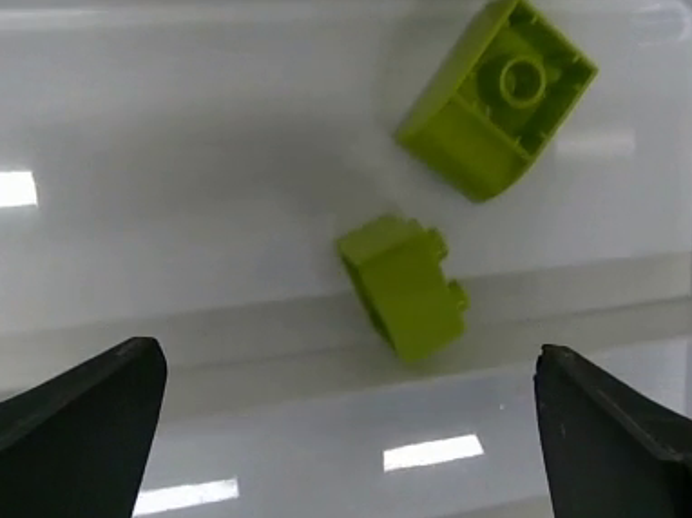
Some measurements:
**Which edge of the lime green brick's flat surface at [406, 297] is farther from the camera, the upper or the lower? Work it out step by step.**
Normal (right, down, forward): [0.20, 0.19, -0.96]
Result: The lower edge

